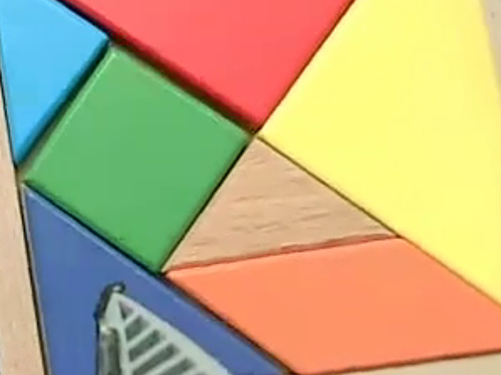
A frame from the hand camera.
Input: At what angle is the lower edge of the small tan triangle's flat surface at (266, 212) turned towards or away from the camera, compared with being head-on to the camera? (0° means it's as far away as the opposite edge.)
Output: towards by 4°
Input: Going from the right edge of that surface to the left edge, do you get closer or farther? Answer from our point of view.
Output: closer
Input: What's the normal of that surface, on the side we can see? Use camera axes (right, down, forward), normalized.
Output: [0.18, -0.10, -0.98]
